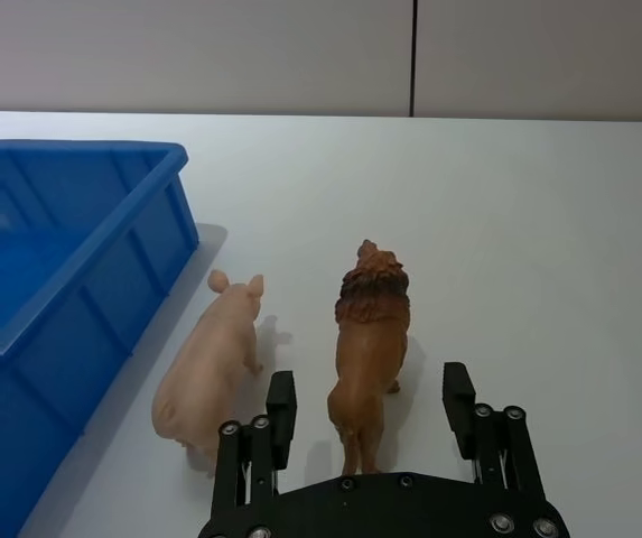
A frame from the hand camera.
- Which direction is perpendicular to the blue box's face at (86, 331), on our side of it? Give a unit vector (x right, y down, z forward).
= (0.98, 0.11, -0.15)
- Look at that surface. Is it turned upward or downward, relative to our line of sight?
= downward
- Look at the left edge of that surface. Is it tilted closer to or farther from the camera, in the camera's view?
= closer to the camera
